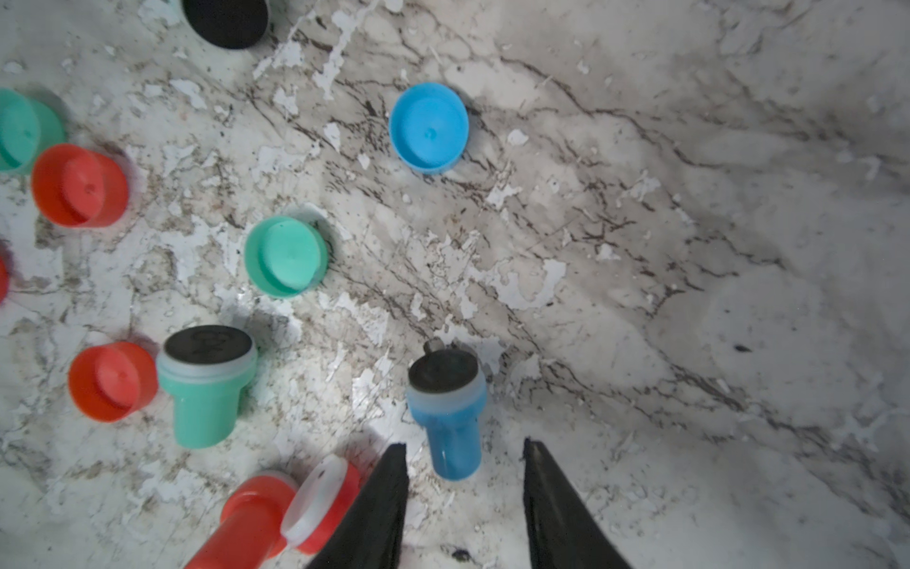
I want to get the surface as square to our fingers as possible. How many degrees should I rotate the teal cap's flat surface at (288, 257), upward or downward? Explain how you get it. Normal (right, down, forward): (-0.04, 0.12, -0.99)
Fingers: (0.01, -0.45, 0.89)
Result: Turn it down by 20 degrees
